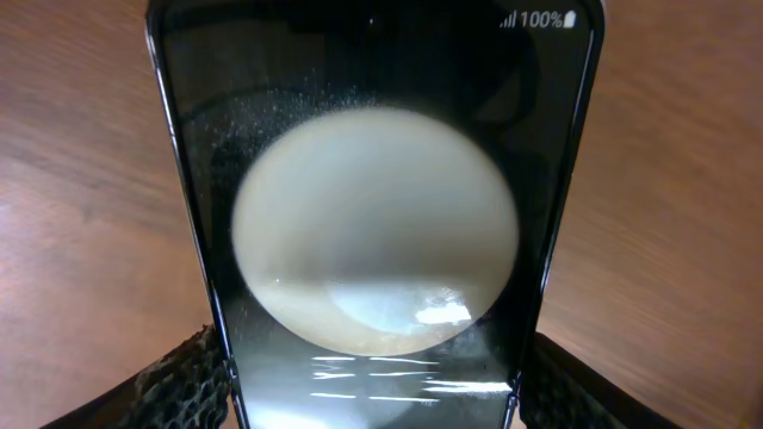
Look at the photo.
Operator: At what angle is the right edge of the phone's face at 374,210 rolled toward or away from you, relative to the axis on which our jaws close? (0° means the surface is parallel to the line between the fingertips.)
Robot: 2 degrees toward.
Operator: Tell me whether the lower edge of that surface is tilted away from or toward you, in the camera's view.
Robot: Away.
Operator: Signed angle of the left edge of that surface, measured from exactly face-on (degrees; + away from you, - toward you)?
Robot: 3
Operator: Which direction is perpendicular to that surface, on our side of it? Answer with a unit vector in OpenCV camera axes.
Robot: [-0.03, 0.41, -0.91]
